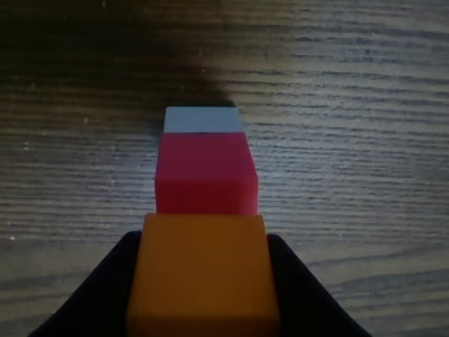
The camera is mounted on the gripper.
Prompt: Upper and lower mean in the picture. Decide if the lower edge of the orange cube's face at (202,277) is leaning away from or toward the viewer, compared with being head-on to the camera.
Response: Toward the viewer

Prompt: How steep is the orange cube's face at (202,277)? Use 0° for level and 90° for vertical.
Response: 74 degrees

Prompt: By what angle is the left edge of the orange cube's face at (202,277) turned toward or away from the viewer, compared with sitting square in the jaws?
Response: Toward the viewer by 1 degree

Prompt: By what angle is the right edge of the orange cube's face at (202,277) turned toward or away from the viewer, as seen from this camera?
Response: 0 degrees

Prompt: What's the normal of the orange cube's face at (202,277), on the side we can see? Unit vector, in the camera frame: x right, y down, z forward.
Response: [0.04, -0.72, -0.70]

